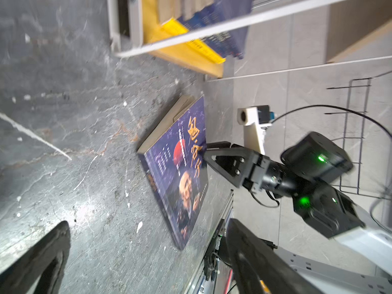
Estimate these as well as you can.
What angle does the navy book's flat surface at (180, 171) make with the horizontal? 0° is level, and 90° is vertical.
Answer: 5°
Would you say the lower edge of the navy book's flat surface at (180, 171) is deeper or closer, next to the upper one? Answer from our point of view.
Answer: deeper
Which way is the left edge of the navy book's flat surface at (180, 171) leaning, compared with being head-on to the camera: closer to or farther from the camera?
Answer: closer
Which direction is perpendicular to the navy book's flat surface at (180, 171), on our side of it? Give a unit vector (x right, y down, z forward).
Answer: [0.91, 0.15, -0.39]
